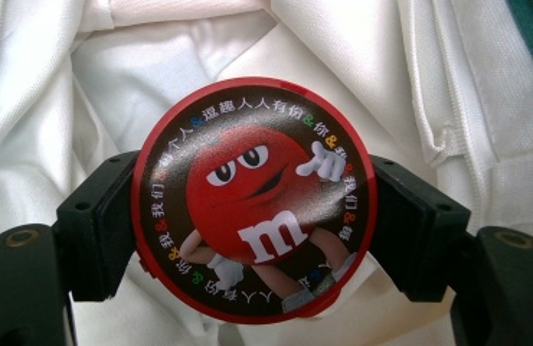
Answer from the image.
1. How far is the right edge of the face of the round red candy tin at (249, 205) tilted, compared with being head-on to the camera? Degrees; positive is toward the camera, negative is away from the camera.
-4
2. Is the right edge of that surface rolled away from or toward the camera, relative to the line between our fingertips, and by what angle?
0°
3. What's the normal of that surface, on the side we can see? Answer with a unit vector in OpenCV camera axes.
x=0.13, y=-0.01, z=-0.99
